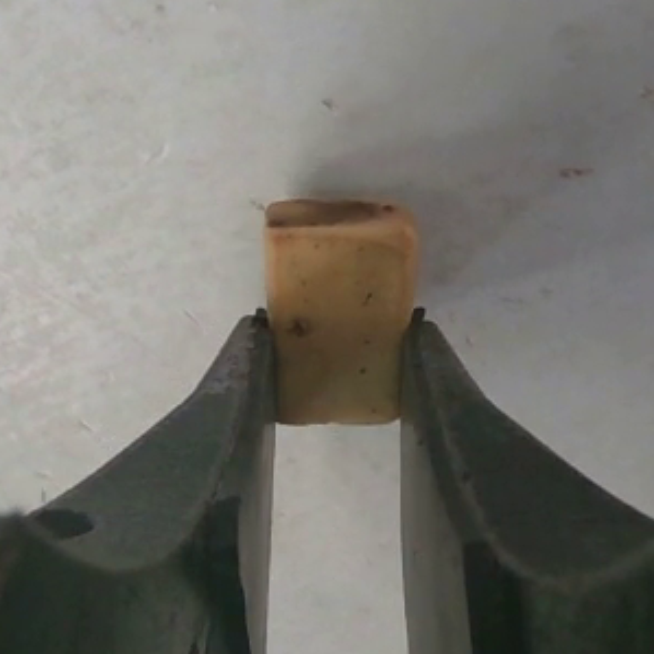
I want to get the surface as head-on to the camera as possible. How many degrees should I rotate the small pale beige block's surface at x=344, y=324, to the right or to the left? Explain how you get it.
Normal (right, down, forward): (-0.01, 0.41, -0.91)
Result: 0 deg
